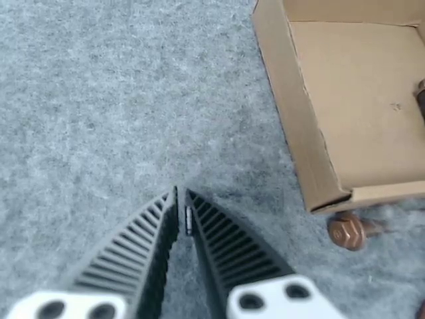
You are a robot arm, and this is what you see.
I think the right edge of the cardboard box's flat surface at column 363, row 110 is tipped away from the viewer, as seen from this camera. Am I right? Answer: yep
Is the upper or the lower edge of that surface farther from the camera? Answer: upper
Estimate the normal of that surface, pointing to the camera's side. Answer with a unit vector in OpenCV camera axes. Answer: [0.17, -0.39, -0.91]
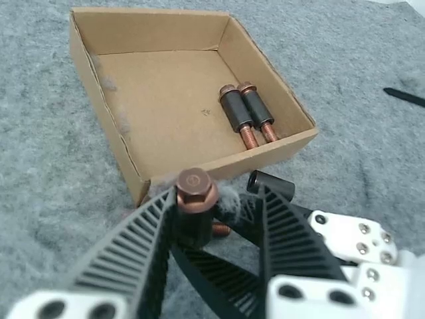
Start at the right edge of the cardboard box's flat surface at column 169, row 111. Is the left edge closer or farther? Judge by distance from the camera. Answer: closer
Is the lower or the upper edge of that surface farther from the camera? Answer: upper
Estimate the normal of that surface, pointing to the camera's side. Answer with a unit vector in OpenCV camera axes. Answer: [0.28, -0.55, -0.79]
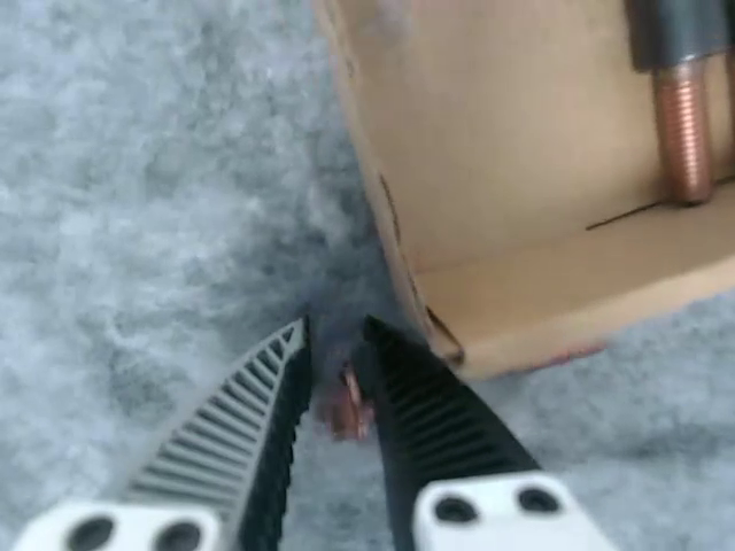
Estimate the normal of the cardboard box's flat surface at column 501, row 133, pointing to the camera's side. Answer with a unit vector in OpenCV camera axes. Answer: [0.10, 0.12, -0.99]
